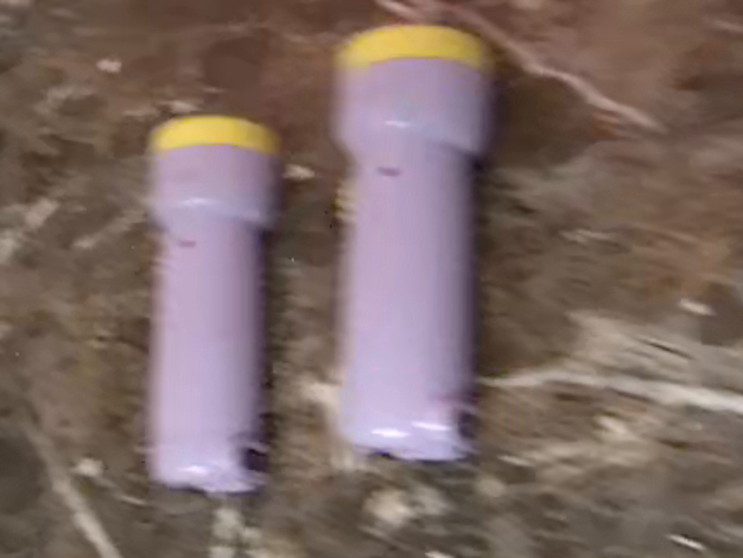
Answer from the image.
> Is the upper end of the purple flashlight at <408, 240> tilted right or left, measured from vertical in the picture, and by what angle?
0°.
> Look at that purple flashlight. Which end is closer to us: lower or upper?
The lower end.
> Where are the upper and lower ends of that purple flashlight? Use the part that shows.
<407, 25> and <409, 460>
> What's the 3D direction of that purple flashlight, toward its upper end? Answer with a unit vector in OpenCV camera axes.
(0.01, -0.98, 0.17)
